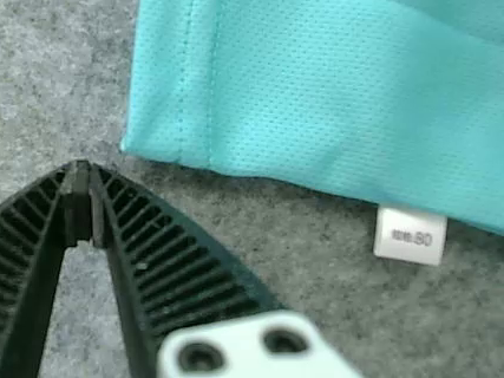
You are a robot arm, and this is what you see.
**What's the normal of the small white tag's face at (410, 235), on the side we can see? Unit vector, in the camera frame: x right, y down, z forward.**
[0.05, 0.39, -0.92]

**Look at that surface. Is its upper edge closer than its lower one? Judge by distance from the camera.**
yes

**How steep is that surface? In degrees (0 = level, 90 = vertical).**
11°

